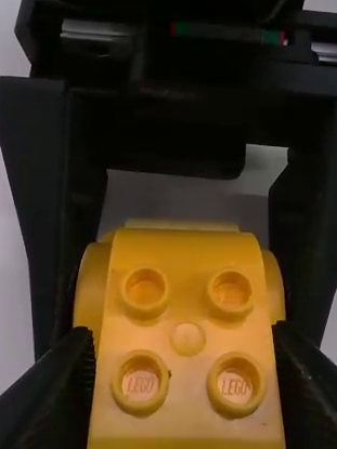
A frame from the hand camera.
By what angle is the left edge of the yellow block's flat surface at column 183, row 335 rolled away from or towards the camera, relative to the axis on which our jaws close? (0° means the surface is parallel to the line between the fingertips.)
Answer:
Towards by 4 degrees.
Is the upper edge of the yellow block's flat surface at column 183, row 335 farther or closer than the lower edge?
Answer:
Farther.
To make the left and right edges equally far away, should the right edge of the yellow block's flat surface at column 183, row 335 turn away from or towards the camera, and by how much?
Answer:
Turn it towards the camera by 4 degrees.
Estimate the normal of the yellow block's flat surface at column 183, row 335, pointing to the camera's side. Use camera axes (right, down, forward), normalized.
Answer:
[0.03, -0.44, -0.90]
